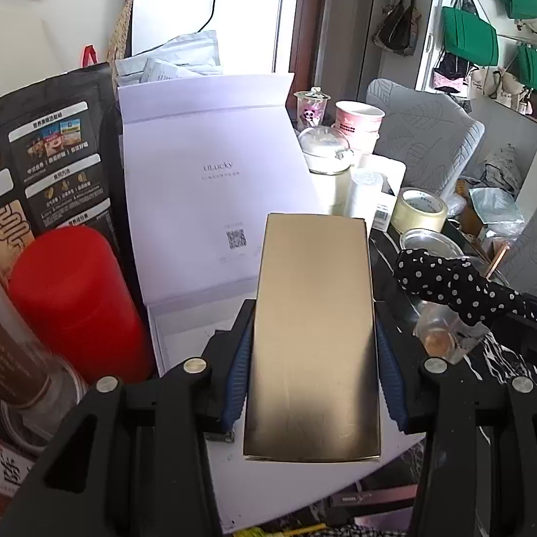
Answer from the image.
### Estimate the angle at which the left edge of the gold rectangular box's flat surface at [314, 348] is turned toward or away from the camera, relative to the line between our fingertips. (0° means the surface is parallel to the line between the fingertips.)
4 degrees toward the camera.

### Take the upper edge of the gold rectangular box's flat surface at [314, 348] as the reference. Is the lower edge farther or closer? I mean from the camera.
Closer.

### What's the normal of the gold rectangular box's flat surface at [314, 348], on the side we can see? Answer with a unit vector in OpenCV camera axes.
[-0.04, -0.44, -0.89]

